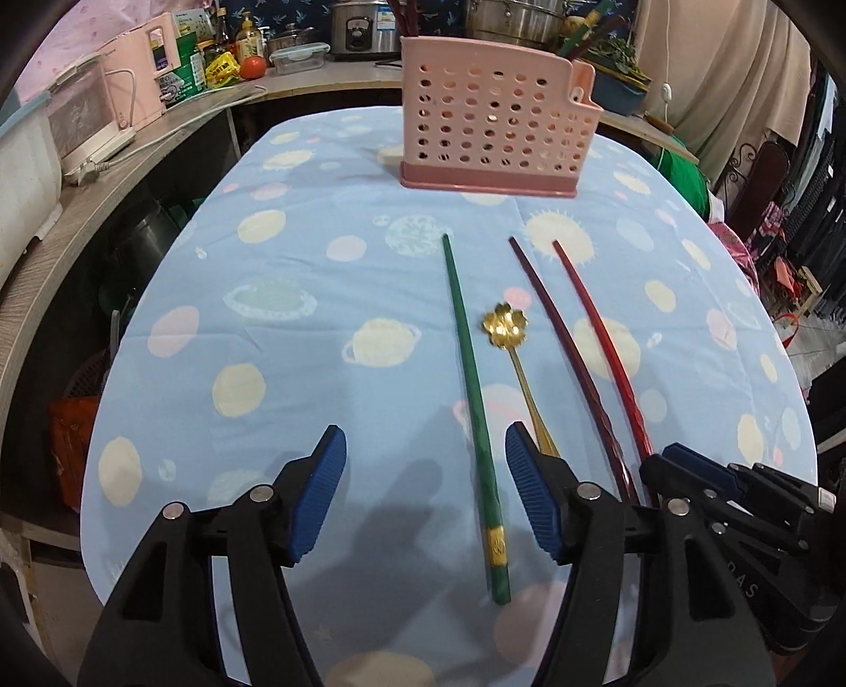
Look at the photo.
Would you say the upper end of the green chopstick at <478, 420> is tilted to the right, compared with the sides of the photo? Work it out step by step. Ends: upper <444, 233>; lower <501, 605>
Result: No
